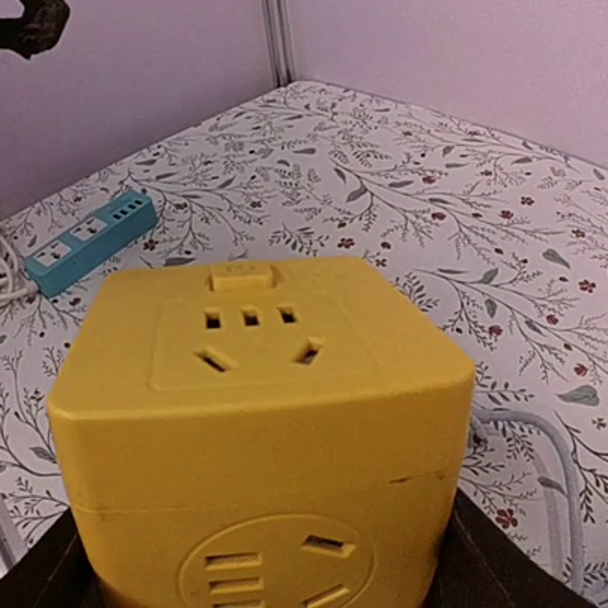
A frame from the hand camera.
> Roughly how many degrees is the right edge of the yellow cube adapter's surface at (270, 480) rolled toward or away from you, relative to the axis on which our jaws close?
Away by 8°
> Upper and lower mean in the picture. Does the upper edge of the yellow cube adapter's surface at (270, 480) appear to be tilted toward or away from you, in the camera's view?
Toward
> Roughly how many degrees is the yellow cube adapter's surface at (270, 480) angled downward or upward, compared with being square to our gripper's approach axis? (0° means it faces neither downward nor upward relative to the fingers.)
Up by 11°
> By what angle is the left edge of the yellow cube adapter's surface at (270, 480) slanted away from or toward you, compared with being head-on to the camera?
Toward by 11°
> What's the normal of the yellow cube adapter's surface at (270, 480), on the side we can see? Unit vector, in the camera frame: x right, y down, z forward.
[0.21, 0.34, -0.92]
